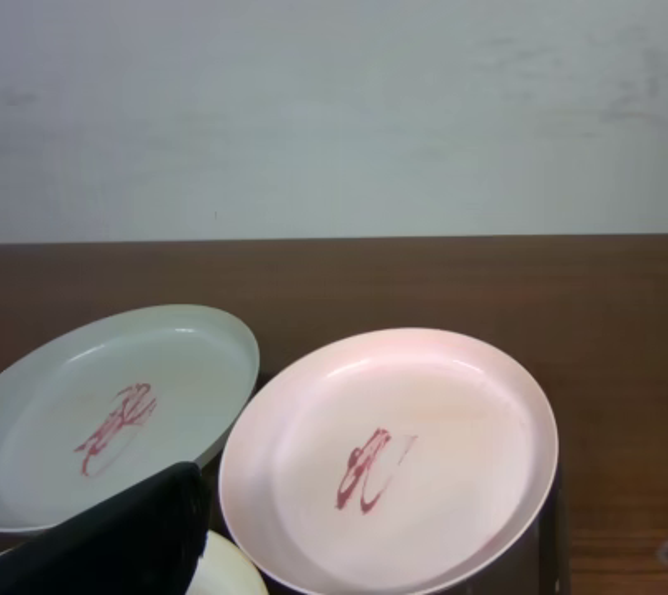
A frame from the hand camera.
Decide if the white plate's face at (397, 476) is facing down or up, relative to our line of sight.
up

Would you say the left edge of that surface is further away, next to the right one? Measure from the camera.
yes

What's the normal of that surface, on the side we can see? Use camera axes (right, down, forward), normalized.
[-0.18, -0.79, -0.59]

